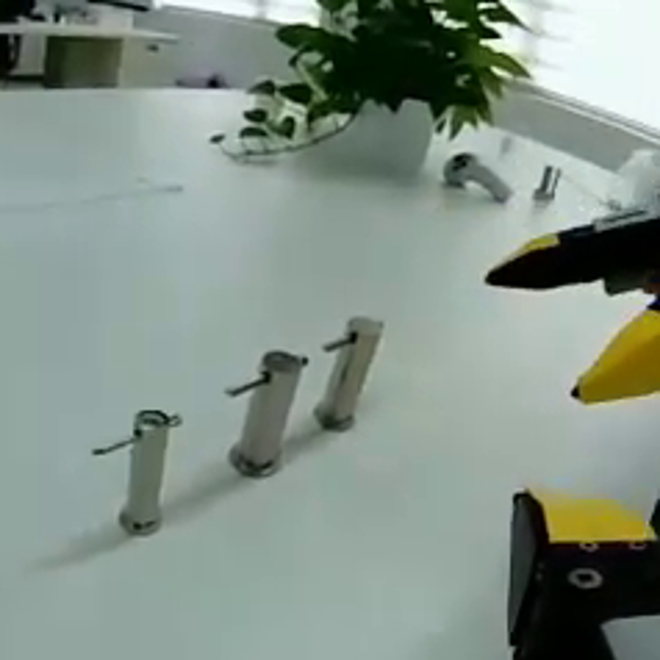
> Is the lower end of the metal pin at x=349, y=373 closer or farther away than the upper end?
Farther away
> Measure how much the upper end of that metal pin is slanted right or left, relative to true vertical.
1° right
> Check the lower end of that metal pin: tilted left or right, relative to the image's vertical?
Left
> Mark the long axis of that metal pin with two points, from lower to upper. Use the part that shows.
x=328, y=429 and x=368, y=317
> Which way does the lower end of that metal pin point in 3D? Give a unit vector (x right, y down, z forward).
[-0.26, 0.86, 0.44]
